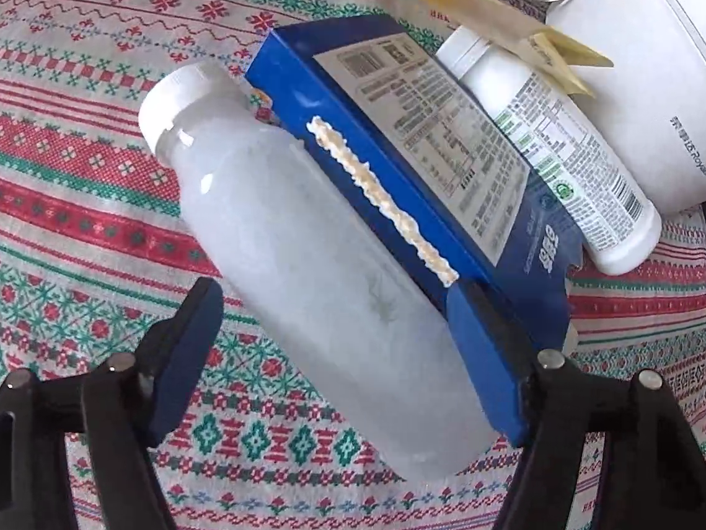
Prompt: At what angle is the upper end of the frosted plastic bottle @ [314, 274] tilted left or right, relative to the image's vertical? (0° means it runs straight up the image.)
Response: Left by 39 degrees.

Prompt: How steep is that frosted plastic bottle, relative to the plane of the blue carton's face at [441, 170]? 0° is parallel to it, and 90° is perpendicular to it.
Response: 5 degrees.

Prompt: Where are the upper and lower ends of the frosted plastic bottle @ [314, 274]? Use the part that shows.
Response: [167, 75] and [475, 458]

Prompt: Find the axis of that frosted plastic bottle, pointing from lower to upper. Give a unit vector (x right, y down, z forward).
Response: (-0.63, -0.78, -0.02)

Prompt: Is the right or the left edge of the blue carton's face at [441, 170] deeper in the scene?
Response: Right.

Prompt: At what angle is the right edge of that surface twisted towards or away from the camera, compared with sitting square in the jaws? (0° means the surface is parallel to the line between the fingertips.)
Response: Away by 30 degrees.

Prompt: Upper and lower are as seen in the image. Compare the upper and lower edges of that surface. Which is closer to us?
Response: Lower.

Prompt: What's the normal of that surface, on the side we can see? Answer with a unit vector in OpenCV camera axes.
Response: (0.56, -0.33, -0.76)

